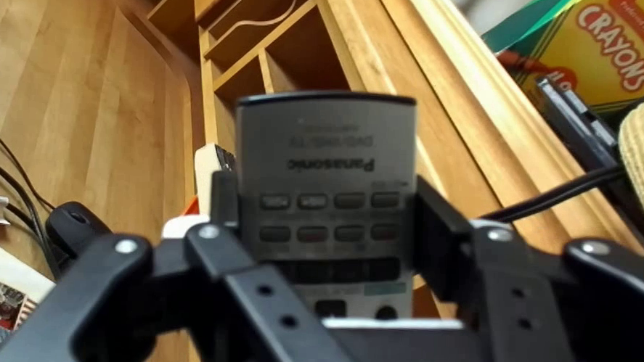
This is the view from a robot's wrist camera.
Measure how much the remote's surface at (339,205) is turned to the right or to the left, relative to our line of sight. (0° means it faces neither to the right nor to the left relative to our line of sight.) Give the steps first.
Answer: Normal (right, down, forward): (0.22, 0.13, -0.97)
Result: 14 deg to the right
